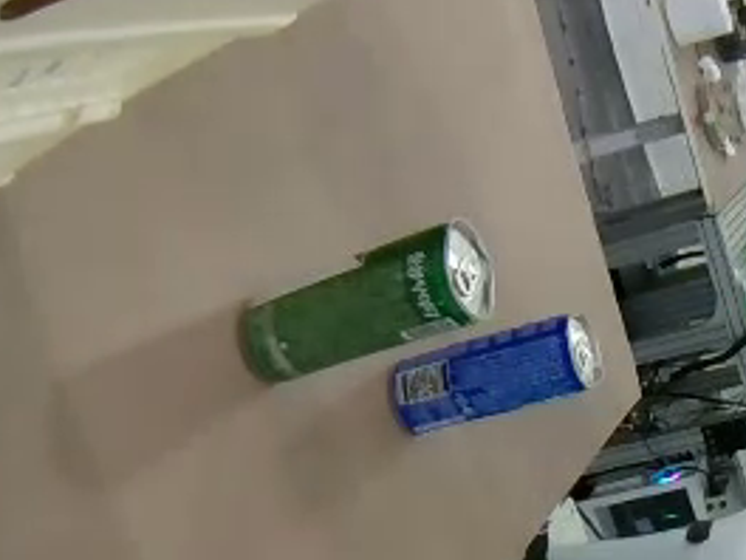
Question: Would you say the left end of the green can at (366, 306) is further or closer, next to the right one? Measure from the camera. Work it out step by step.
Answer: Ends: left (246, 361); right (487, 255)
Axis, right to left (right, down, forward): (-0.82, 0.35, 0.45)
Result: Further.

